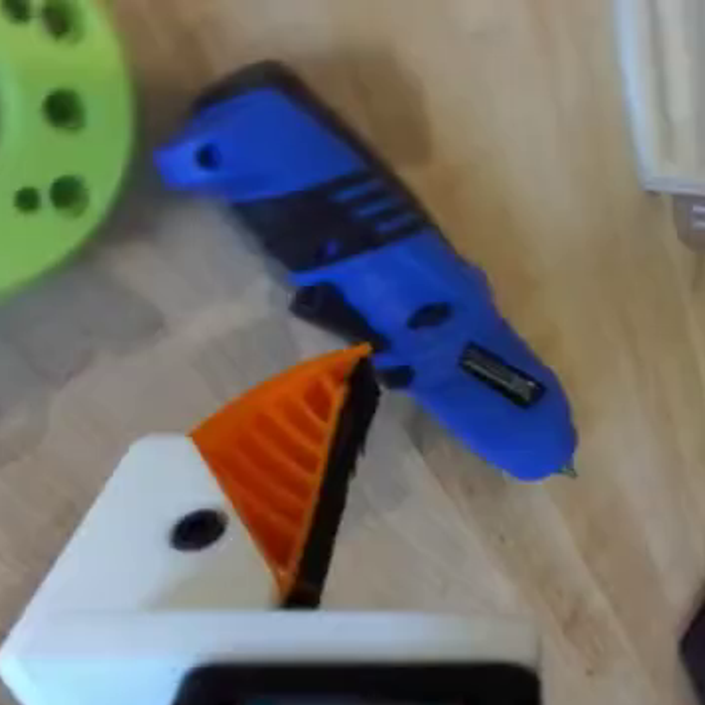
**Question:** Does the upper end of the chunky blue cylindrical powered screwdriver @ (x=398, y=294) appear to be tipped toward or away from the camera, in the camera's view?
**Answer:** Toward the camera.

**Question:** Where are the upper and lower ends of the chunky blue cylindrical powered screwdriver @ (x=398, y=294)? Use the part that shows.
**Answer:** (x=219, y=82) and (x=558, y=482)

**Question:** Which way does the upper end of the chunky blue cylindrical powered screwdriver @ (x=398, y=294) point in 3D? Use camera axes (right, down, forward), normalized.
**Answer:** [-0.61, -0.65, -0.46]

